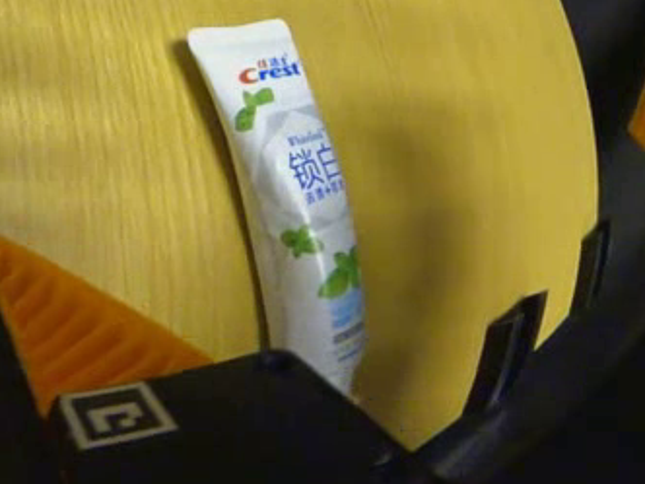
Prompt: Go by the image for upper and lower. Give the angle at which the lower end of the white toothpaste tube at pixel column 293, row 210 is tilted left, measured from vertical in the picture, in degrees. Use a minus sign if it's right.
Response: -10

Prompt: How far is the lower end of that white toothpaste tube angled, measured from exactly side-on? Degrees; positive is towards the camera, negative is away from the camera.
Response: -3

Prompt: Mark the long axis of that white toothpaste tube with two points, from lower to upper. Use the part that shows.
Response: column 308, row 407 and column 239, row 13

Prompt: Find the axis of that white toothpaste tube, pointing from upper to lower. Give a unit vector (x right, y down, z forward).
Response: [0.21, 0.97, 0.12]

